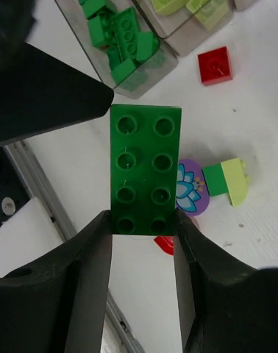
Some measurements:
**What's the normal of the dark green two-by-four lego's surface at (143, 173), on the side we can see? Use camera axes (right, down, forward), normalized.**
(-0.05, 0.25, -0.97)

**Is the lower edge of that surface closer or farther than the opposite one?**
farther

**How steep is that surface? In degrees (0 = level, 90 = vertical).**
26°

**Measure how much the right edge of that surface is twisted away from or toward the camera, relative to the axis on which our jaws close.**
0°

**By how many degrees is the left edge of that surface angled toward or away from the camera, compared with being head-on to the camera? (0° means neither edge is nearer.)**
away by 2°

